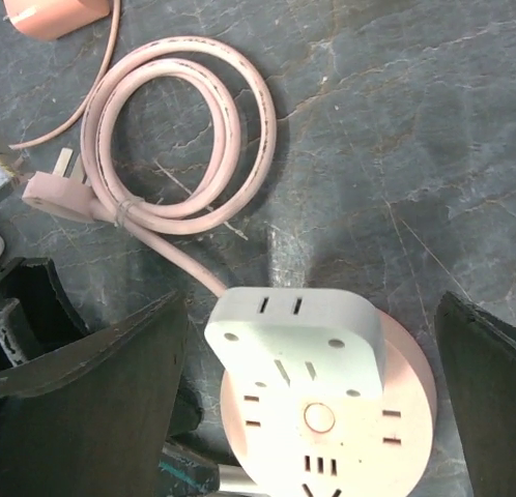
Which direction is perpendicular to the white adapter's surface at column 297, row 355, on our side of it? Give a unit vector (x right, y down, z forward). x=-0.29, y=0.68, z=-0.67
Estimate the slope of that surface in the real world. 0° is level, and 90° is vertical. 36 deg.
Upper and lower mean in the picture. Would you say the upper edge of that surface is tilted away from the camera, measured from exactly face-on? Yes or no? No.
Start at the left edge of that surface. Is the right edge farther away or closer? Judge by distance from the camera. Closer.
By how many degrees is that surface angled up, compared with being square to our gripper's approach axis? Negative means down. 7
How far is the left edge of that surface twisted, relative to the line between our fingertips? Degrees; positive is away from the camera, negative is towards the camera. 12
